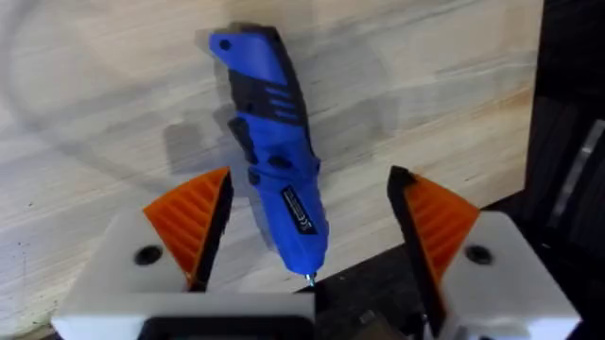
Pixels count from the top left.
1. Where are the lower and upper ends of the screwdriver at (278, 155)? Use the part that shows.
(314, 285) and (242, 21)
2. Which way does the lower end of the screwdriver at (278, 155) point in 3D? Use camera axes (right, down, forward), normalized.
[0.22, 0.89, 0.41]
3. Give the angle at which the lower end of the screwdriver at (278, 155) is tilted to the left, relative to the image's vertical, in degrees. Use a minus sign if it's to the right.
-15
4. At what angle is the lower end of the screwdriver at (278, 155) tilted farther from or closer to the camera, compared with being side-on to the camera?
Farther from the camera by 24°.
